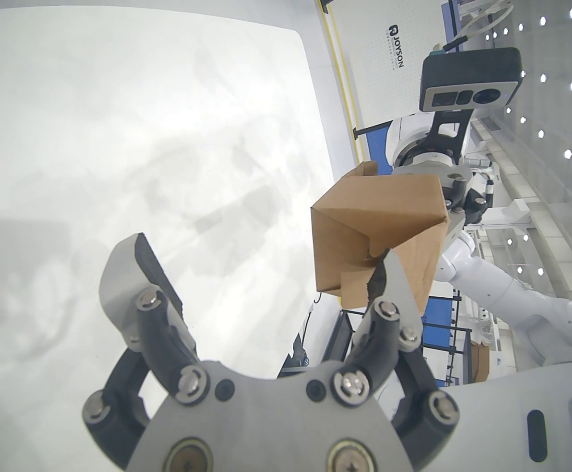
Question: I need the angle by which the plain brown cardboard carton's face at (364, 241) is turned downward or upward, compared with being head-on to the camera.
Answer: down by 31 deg

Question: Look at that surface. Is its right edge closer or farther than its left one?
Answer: closer

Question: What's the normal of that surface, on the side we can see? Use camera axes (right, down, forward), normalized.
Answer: (-0.46, 0.48, -0.74)

